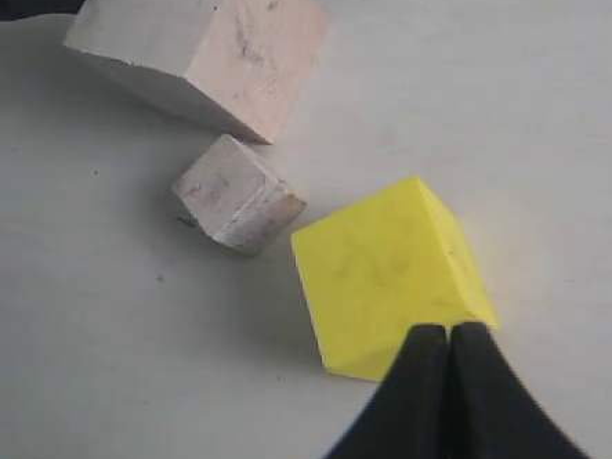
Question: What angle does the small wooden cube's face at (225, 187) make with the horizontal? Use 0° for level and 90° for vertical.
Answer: 2°

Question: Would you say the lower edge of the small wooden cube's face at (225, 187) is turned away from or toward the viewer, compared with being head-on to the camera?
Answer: Toward the viewer

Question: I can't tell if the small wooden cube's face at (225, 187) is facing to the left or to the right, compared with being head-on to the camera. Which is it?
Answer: To the left

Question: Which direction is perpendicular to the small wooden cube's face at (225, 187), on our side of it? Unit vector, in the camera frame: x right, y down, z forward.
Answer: (-0.48, -0.25, -0.84)

